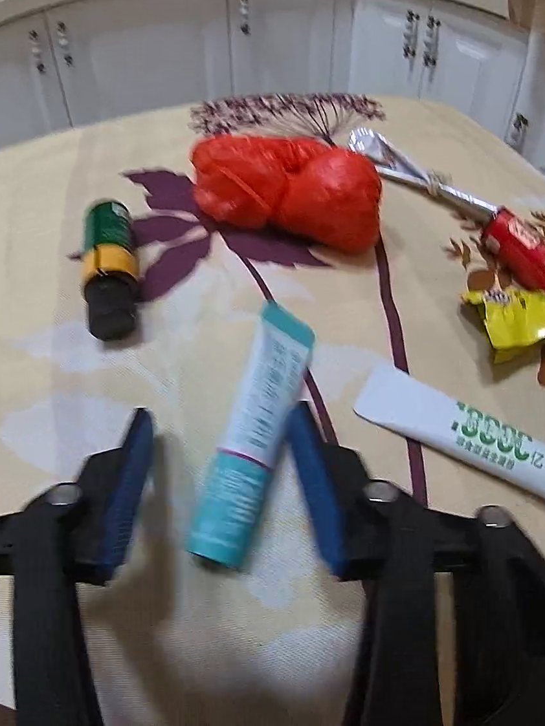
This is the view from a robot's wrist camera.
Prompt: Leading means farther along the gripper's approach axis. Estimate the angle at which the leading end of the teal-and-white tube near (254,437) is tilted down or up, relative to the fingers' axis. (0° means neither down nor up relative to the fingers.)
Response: 33 degrees up.

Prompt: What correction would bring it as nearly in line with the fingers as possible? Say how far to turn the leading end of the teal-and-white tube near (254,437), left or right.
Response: Turn it 22 degrees left.

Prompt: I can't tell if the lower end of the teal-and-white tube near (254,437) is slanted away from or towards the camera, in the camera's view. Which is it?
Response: Towards.

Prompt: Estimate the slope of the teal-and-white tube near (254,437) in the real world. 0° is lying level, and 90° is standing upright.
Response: 5 degrees.

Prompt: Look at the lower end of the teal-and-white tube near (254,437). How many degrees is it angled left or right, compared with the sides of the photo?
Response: 18 degrees left.

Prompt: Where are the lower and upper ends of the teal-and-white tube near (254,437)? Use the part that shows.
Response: (209,563) and (294,308)

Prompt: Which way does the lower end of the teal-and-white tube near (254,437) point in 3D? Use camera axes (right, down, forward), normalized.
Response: x=-0.24, y=0.77, z=-0.59

